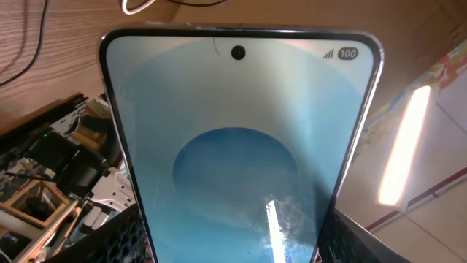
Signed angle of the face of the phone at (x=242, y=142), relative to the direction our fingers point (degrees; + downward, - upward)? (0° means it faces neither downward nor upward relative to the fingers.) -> 2
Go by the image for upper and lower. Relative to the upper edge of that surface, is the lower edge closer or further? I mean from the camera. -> further
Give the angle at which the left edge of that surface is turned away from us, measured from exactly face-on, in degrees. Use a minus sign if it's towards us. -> 0
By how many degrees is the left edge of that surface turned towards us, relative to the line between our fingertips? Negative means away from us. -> -2
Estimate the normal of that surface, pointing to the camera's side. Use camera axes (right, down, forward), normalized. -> (-0.04, 0.47, -0.88)
